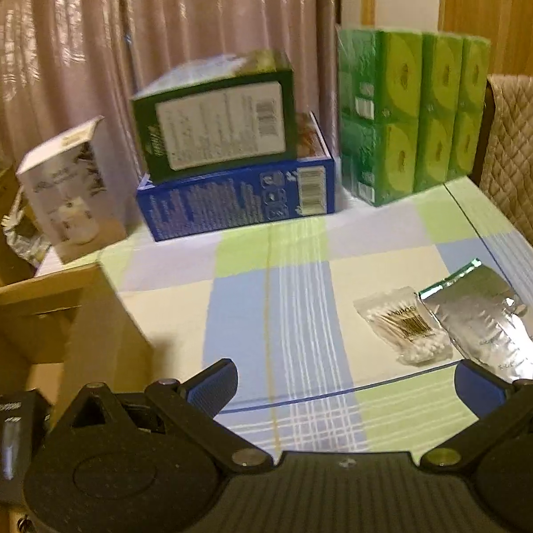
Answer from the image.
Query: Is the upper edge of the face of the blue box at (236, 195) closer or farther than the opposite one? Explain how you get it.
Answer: Normal (right, down, forward): (0.04, 0.67, -0.75)
Result: closer
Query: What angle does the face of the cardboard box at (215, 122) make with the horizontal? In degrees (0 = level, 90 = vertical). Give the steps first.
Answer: Normal (right, down, forward): (0.04, 0.68, -0.73)
Up: (-0.16, -0.72, -0.68)
Result: 90°
